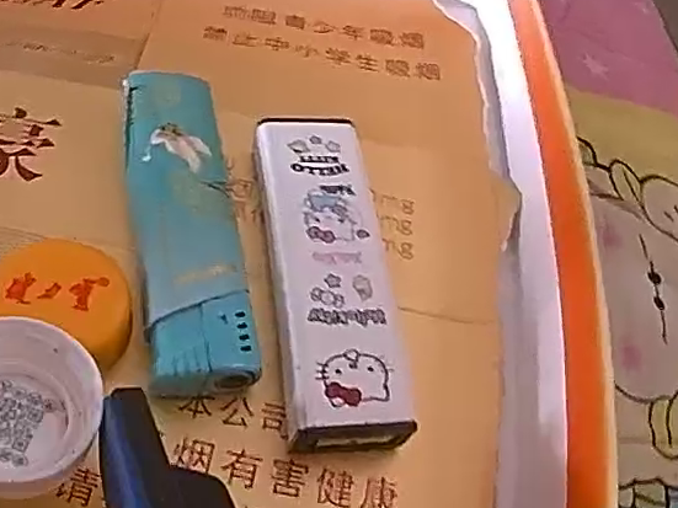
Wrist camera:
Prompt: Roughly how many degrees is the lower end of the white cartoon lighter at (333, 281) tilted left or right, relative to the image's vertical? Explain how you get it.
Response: Ends: lower (356, 453); upper (299, 111)
Result: right by 9 deg

